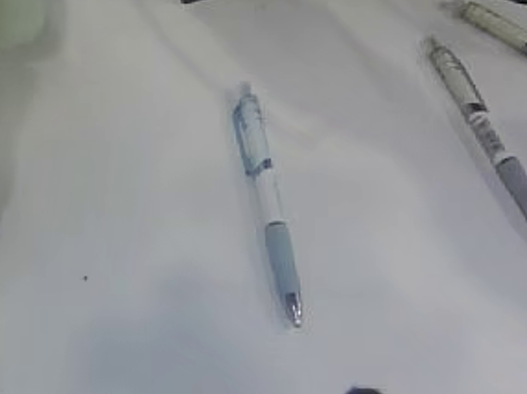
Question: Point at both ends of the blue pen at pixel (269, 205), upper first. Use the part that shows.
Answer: (240, 84) and (298, 327)

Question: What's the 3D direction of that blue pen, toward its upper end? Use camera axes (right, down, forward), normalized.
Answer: (-0.20, -0.85, 0.50)

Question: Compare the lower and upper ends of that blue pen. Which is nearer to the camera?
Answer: lower

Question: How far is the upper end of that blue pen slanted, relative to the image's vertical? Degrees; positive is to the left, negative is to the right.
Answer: 13

